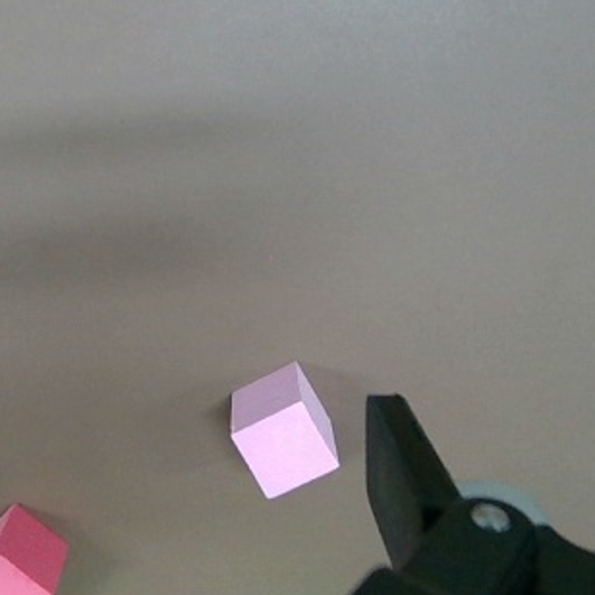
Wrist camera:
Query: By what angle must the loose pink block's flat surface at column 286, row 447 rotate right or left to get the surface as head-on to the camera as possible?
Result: turn it left by 2°
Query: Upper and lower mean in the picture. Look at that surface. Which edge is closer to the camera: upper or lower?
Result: upper
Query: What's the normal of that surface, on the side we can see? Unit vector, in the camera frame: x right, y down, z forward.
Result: x=0.05, y=0.35, z=-0.94
